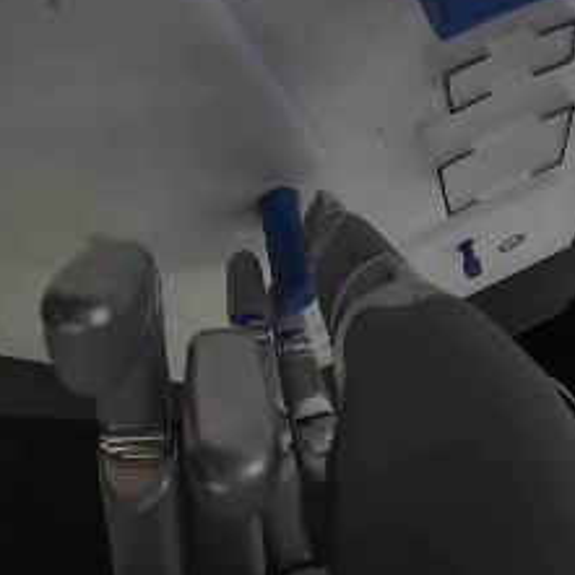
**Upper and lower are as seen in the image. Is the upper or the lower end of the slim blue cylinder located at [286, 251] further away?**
Upper

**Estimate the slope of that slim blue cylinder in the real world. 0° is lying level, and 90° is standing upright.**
83°

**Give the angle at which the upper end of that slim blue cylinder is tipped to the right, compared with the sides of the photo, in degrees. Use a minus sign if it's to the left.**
-11

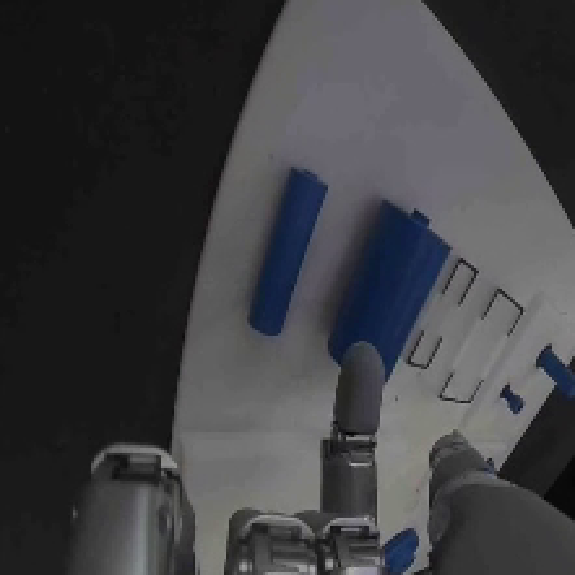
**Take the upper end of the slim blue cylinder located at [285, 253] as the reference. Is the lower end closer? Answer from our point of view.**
No

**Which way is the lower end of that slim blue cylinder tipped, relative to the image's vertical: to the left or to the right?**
Left

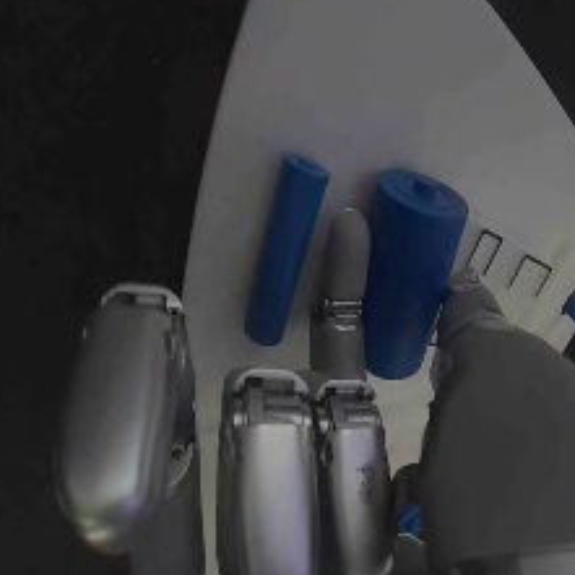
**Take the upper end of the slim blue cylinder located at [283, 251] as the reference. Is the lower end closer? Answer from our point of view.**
No

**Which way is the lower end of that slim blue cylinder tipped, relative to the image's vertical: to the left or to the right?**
Left

